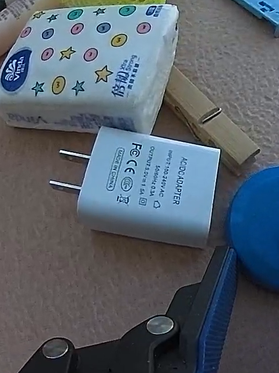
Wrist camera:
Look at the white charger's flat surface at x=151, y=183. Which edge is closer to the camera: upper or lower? The lower edge
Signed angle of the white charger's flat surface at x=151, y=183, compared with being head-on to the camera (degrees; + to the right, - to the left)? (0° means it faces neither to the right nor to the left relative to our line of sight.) -2
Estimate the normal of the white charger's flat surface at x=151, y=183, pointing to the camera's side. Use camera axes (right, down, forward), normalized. [-0.06, -0.38, -0.92]
